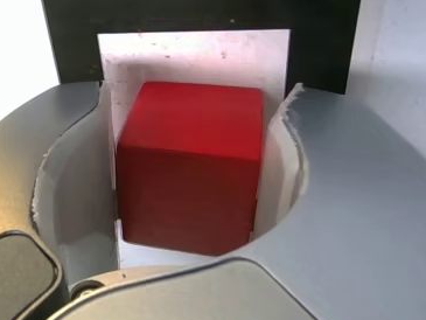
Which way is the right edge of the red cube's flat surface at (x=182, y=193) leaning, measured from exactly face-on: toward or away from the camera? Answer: Toward
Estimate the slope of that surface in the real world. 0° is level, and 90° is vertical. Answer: 7°
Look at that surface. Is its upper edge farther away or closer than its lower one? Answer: Closer
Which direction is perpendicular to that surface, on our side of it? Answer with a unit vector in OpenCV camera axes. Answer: (-0.10, 0.51, -0.86)
